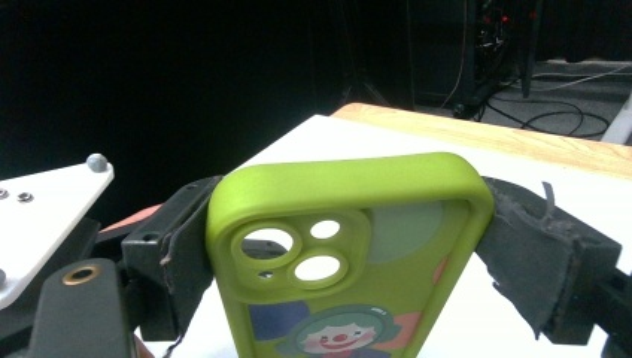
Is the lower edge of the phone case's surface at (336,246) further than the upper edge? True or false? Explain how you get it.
Normal (right, down, forward): [0.15, 0.59, -0.80]
Result: true

